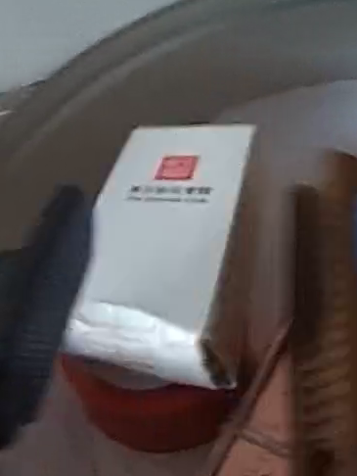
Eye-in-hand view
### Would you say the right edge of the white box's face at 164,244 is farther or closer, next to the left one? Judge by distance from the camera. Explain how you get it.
Normal (right, down, forward): [-0.20, -0.63, -0.75]
Result: Closer.

